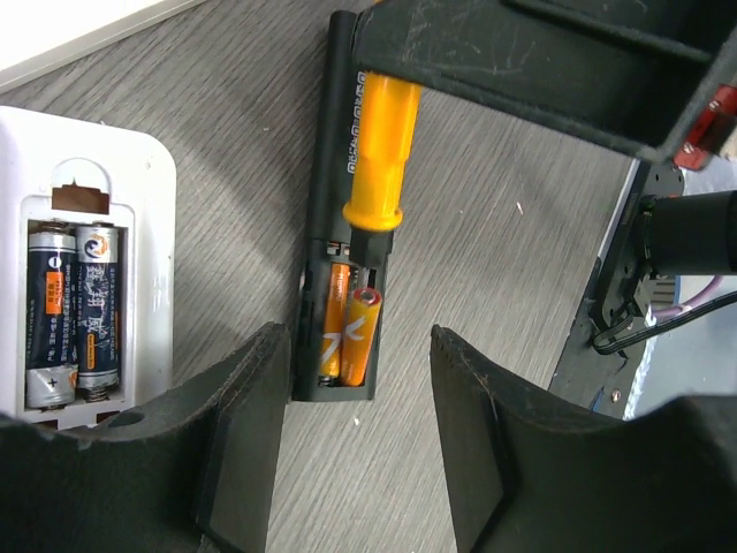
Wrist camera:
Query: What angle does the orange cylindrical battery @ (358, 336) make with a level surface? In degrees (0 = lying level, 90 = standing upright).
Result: 21 degrees
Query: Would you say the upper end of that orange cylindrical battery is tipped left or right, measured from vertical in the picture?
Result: right
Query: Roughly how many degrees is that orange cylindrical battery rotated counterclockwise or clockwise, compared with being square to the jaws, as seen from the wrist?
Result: 12 degrees clockwise
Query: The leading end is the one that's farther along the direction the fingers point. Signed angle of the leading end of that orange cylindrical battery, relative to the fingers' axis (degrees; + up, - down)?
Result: 59
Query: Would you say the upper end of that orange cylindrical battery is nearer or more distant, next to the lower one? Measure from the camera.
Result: nearer
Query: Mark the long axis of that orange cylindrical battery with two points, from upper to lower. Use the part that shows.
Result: (368, 287) and (348, 386)
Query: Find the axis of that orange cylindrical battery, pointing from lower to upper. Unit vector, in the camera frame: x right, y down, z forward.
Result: [0.18, -0.93, -0.32]
